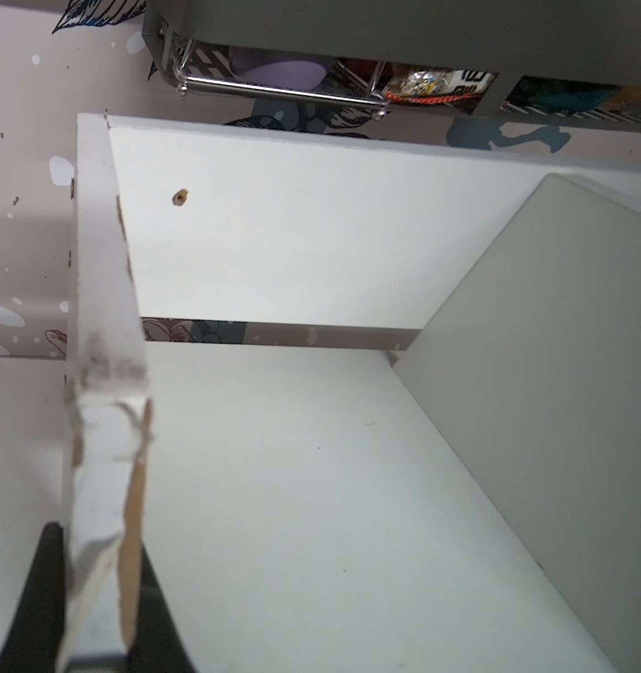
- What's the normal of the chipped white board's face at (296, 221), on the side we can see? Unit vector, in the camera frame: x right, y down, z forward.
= x=0.42, y=0.66, z=-0.62
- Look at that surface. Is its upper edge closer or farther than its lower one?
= closer
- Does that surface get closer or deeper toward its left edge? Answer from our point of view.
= closer
